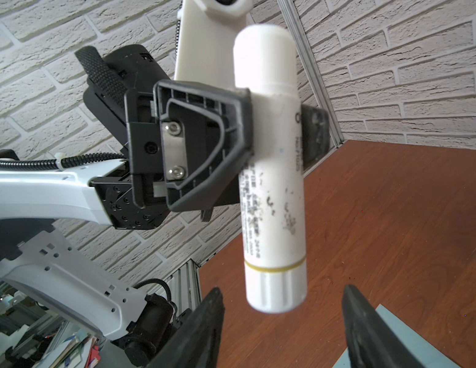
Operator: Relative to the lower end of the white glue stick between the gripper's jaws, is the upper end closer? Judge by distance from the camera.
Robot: yes
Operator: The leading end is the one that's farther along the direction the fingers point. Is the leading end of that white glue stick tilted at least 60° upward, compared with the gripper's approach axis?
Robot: yes
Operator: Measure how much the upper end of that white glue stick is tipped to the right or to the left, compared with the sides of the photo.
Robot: left by 1°
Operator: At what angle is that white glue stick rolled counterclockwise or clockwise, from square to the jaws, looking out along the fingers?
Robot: CCW by 1°
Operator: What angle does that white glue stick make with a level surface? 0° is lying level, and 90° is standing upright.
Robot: 58°
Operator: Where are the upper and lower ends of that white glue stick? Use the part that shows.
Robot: <270, 24> and <275, 313>
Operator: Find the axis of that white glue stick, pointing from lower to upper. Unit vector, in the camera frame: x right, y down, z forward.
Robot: [-0.05, -0.98, -0.20]
